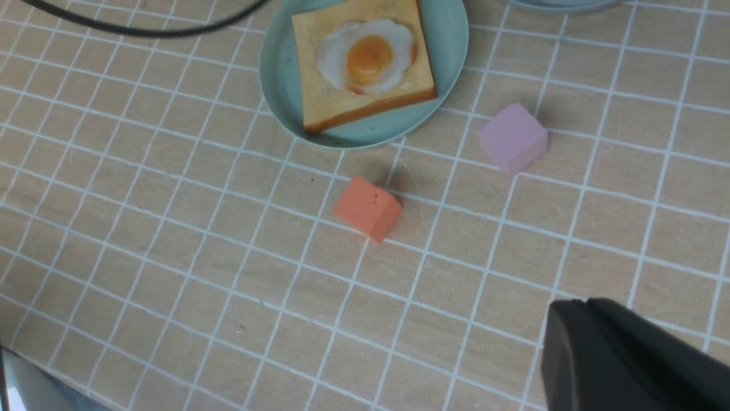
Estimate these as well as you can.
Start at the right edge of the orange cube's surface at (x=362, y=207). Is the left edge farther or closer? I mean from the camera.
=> Farther
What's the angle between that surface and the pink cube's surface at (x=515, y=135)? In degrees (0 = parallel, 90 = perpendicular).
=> 2°
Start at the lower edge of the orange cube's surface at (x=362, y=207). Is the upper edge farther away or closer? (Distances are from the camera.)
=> Farther away
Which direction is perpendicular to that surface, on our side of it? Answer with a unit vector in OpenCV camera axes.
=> (-0.29, -0.28, -0.92)
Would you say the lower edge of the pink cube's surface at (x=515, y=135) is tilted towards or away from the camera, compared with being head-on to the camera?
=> Towards
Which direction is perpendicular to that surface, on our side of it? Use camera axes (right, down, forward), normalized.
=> (-0.31, -0.29, -0.90)
